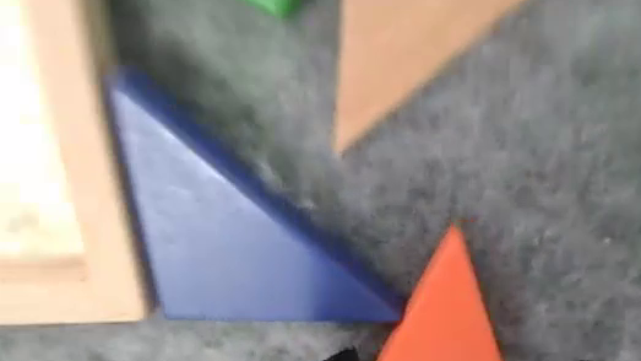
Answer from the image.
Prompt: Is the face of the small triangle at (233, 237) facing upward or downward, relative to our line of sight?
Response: Down.

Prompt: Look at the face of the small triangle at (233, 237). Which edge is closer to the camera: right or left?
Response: Right.

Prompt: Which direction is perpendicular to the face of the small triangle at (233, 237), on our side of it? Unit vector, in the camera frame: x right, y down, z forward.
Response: [-0.12, 0.28, -0.95]

